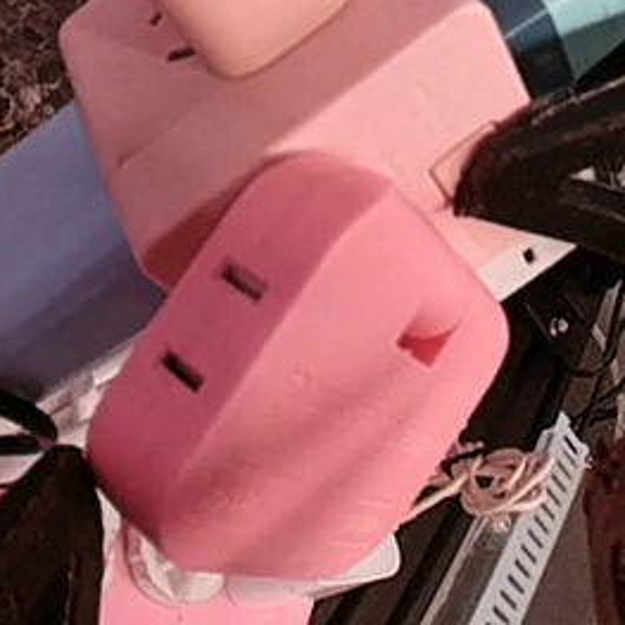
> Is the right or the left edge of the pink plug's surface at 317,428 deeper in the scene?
right
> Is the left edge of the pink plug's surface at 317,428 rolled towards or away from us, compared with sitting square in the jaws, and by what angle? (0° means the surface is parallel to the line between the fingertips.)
41 degrees towards
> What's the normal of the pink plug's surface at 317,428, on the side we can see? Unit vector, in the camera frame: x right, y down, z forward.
(0.62, 0.35, -0.70)
